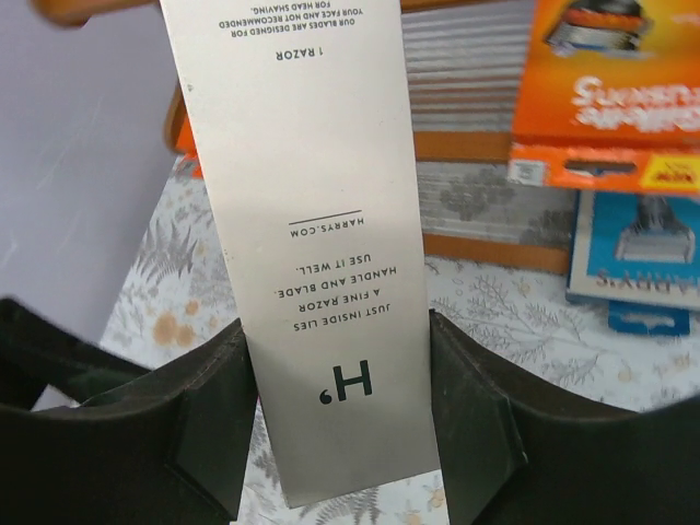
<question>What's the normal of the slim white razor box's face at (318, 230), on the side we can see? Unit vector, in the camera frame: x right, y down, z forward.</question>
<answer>(0.14, 0.24, -0.96)</answer>
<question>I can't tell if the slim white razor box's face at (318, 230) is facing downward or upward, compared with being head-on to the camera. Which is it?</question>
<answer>Downward.</answer>
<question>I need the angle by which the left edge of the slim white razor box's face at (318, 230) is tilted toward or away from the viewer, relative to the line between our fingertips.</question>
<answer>Toward the viewer by 8°.</answer>
